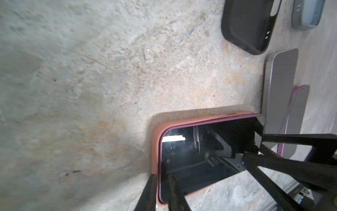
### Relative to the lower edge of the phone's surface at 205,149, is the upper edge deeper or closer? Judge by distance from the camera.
Closer

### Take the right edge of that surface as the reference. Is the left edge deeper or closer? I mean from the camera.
Closer

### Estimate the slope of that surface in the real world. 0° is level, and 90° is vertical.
3 degrees

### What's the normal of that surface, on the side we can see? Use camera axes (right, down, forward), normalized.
[0.46, 0.11, -0.88]

